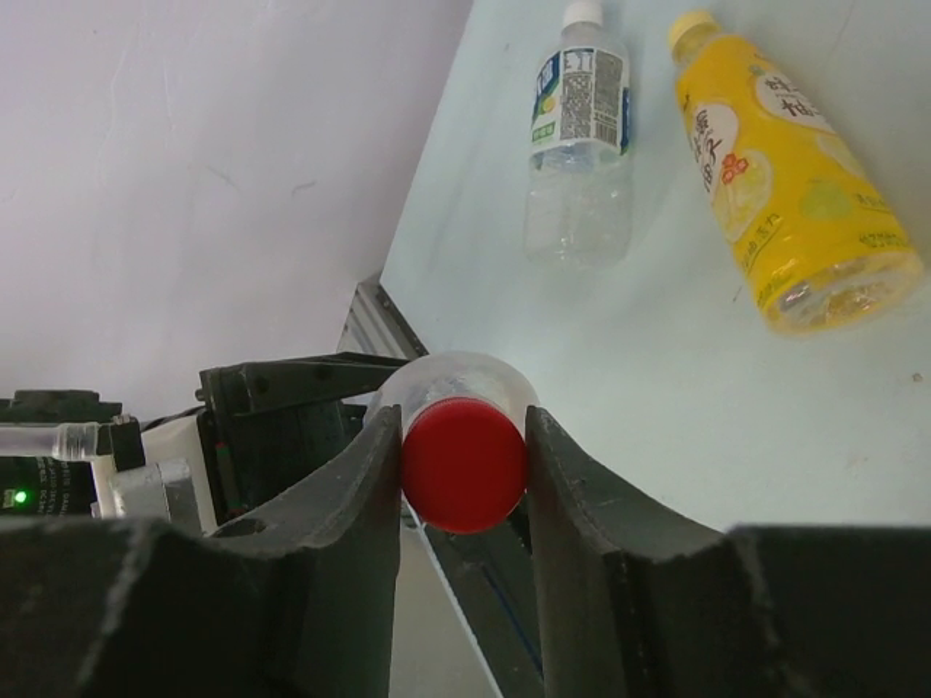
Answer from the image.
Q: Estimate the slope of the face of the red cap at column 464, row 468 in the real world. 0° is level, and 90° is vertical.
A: 59 deg
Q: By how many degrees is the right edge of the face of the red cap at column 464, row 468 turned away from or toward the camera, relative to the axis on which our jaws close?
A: 3 deg away
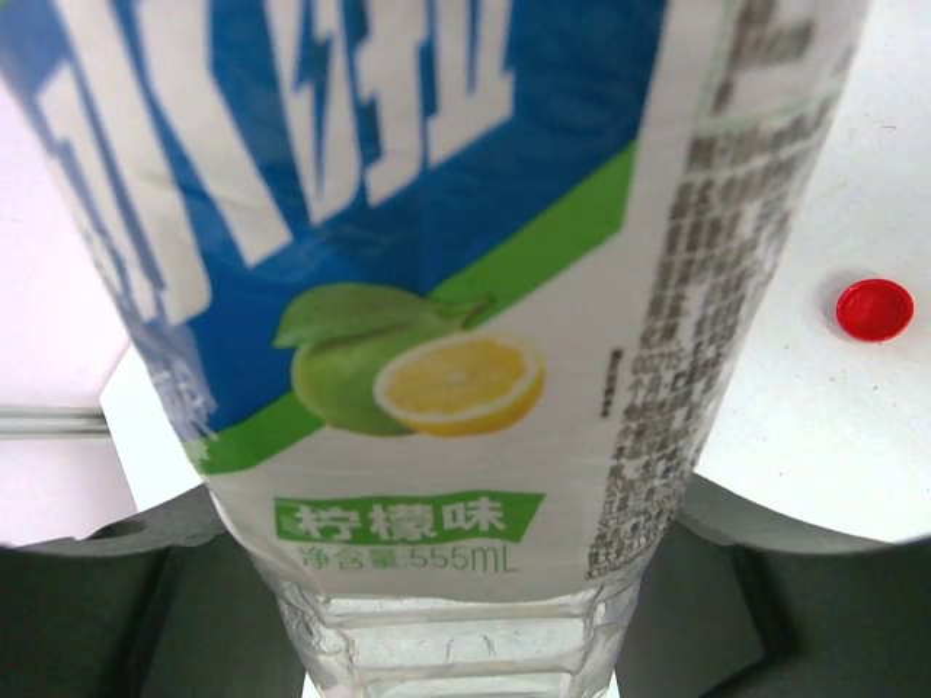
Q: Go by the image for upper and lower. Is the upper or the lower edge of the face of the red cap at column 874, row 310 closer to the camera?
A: Lower
